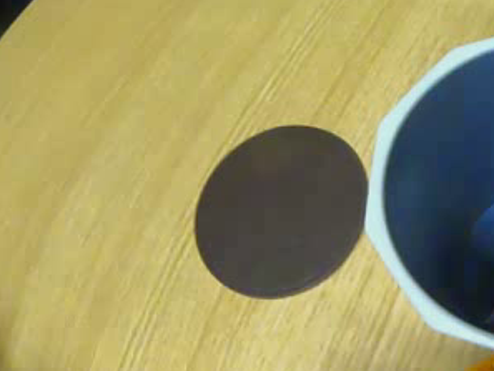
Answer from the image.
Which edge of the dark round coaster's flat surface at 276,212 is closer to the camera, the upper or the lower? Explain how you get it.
Normal (right, down, forward): x=-0.50, y=-0.41, z=-0.76
Result: The lower edge.
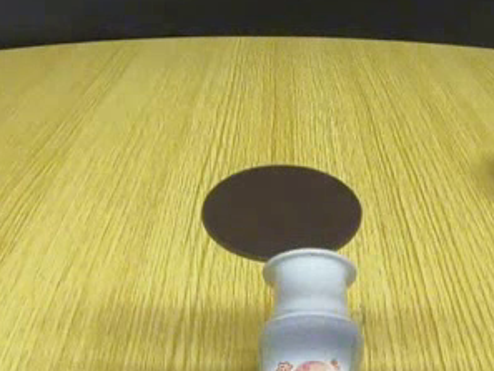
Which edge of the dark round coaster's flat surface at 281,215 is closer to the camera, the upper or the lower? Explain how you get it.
Normal (right, down, forward): x=-0.06, y=-0.80, z=-0.59
Result: The lower edge.
